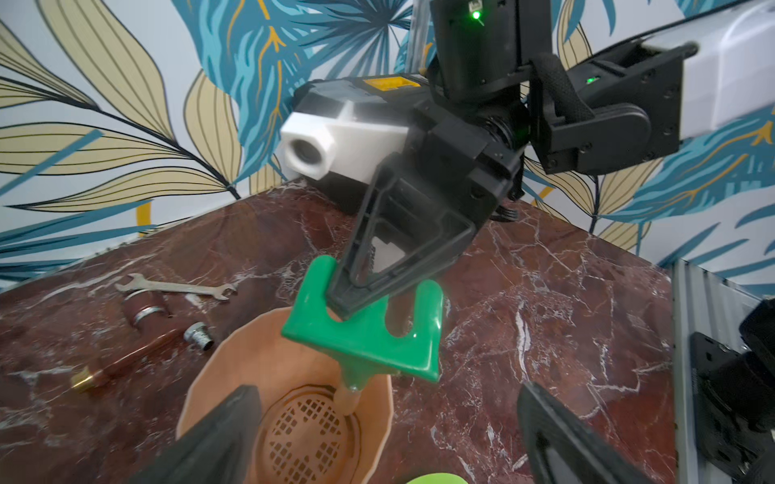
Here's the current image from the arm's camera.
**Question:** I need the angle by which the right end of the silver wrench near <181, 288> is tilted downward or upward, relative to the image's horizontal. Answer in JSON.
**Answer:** {"direction": "down", "degrees": 7}

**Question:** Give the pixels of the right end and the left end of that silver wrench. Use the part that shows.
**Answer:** <235, 294> and <116, 280>

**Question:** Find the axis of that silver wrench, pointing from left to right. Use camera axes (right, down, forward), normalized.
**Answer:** [0.99, 0.12, 0.07]

